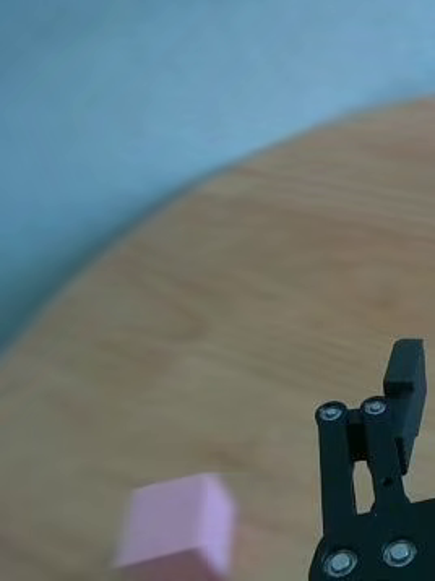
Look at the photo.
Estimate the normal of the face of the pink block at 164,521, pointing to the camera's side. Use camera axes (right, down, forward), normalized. (-0.35, -0.69, -0.64)
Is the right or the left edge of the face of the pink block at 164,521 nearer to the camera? Right.
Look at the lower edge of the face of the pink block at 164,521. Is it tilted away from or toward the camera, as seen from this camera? Toward.
